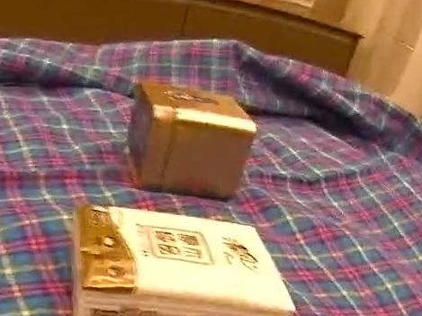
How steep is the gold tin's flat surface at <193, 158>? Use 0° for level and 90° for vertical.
89 degrees
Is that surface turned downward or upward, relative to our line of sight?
Downward
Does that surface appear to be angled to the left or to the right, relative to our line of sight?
To the right
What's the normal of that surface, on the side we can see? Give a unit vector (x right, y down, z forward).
[0.25, 0.44, -0.86]
